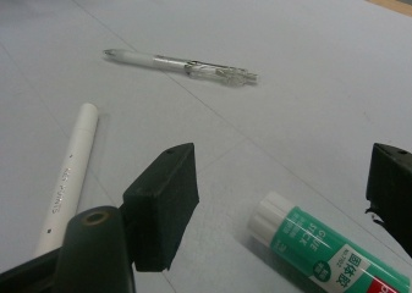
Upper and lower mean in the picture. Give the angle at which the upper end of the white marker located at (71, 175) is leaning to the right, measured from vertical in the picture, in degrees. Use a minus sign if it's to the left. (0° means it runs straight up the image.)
16

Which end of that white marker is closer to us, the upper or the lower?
The lower end.

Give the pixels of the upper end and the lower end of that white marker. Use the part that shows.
(92, 104) and (48, 255)

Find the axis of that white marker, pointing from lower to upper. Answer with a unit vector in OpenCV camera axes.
x=-0.08, y=-0.75, z=0.65

